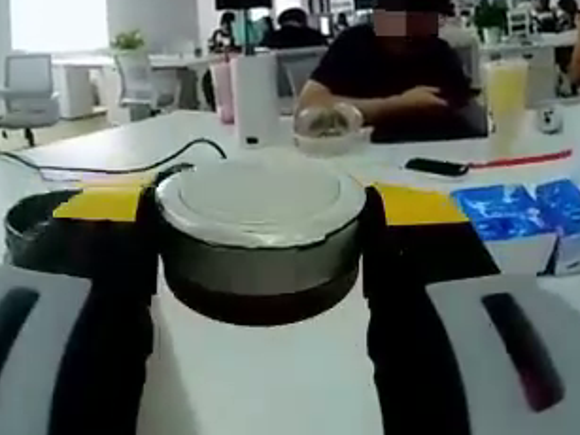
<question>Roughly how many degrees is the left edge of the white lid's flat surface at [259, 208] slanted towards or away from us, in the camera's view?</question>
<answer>0 degrees</answer>
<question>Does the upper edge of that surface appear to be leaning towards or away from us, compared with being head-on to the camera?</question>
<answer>away</answer>
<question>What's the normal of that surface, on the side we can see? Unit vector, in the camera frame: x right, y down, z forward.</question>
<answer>x=0.03, y=-0.76, z=-0.65</answer>
